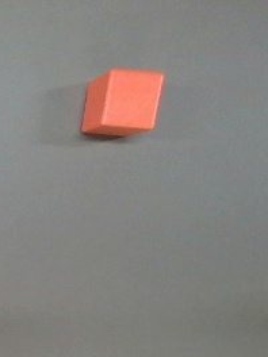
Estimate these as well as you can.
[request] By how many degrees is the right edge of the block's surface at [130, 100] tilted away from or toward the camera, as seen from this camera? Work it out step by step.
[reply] Normal (right, down, forward): (0.45, 0.02, -0.89)
Result: away from the camera by 26°
